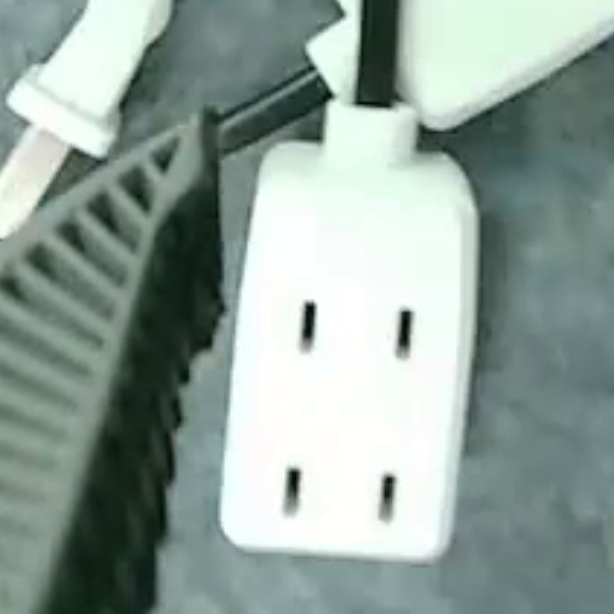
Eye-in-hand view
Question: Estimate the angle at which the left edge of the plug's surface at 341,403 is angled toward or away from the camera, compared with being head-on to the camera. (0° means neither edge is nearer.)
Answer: Toward the camera by 3°.

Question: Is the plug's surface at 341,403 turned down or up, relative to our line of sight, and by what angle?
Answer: Down by 16°.

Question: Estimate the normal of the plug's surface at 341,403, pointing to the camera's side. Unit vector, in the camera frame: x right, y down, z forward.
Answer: (0.03, 0.21, -0.98)

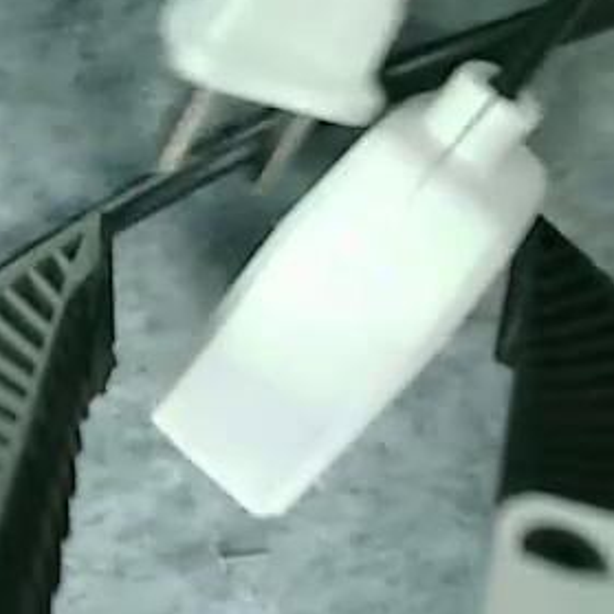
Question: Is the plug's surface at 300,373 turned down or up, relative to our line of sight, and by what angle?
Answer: Down by 32°.

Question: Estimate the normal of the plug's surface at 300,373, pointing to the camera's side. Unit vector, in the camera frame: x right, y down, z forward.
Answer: (-0.15, 0.47, -0.87)

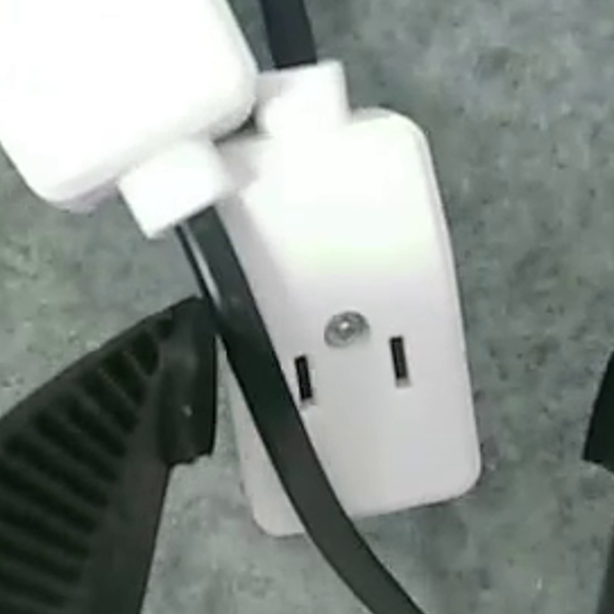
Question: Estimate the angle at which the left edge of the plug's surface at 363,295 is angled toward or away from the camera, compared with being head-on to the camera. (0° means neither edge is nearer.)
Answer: Toward the camera by 6°.

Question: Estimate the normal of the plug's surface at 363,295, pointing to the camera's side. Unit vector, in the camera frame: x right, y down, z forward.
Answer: (0.04, 0.32, -0.95)

